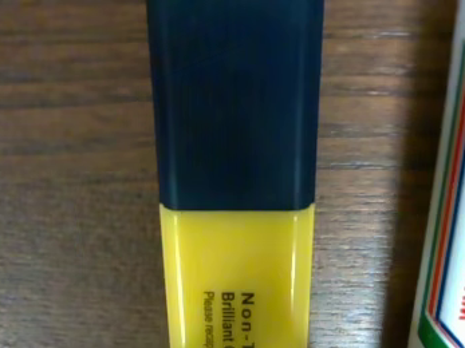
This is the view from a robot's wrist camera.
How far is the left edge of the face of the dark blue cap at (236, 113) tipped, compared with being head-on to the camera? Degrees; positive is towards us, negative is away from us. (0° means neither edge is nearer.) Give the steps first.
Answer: Normal (right, down, forward): (-0.04, 0.15, -0.99)
Result: -2
